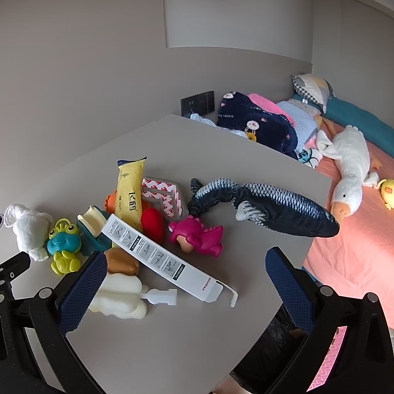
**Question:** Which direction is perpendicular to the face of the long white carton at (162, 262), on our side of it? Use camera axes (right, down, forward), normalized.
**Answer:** (-0.08, -0.35, -0.93)

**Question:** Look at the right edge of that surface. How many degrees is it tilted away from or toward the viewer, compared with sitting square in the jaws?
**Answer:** toward the viewer by 8°

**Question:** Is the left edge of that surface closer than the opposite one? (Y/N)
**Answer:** N

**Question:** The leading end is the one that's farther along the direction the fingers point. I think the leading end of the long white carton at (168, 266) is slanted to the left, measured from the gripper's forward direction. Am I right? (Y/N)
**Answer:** Y

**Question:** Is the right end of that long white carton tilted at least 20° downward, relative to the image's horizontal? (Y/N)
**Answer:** Y

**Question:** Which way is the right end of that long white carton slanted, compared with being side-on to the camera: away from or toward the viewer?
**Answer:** toward the viewer

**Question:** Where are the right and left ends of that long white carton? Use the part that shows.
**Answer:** (235, 303) and (106, 221)

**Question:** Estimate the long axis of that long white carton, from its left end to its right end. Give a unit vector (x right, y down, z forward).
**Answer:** (0.86, 0.45, -0.23)

